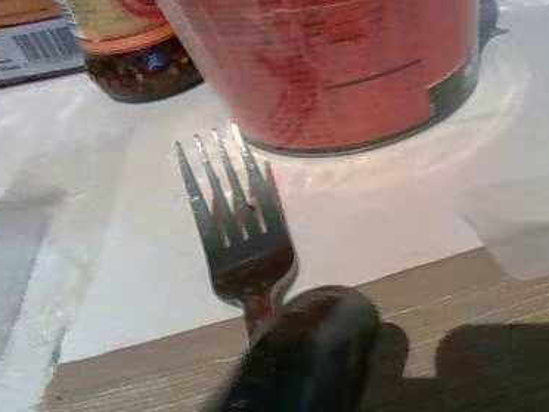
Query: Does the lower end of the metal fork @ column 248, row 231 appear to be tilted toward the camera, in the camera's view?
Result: Yes.
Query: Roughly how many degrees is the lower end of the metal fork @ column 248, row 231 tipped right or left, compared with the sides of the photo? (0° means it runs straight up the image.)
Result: Right by 5 degrees.
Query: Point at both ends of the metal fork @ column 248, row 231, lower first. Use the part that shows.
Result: column 257, row 334 and column 239, row 125
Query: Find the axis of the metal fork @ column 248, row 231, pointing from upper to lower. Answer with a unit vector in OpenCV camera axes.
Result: [0.08, 0.57, -0.82]
